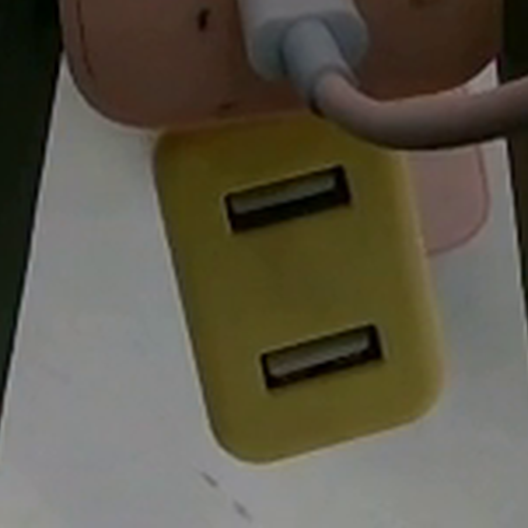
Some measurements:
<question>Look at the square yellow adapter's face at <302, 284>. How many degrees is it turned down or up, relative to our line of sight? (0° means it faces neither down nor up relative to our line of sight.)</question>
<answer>down by 32°</answer>
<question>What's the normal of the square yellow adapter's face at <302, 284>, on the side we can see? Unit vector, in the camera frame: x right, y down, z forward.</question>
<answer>x=0.13, y=0.51, z=-0.85</answer>
